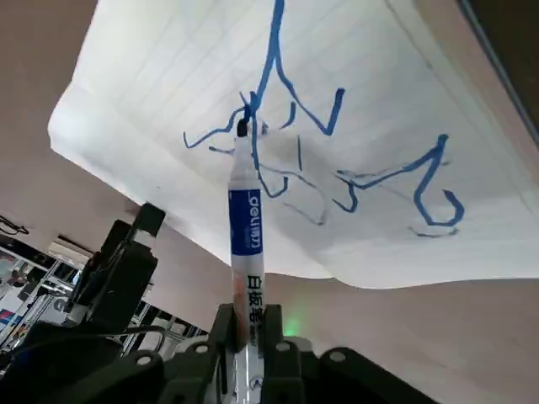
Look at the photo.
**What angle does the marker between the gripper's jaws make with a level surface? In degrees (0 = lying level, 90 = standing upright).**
49 deg

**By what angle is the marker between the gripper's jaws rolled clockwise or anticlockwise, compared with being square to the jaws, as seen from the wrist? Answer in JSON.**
{"direction": "anticlockwise", "degrees": 1}

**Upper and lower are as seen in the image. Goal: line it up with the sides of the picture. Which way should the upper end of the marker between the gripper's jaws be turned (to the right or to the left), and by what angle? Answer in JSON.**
{"turn": "right", "degrees": 2}

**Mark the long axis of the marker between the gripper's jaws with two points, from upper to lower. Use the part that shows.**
<242, 117> and <253, 403>

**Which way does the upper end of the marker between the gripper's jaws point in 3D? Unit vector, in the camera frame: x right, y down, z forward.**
(-0.03, -1.00, -0.06)

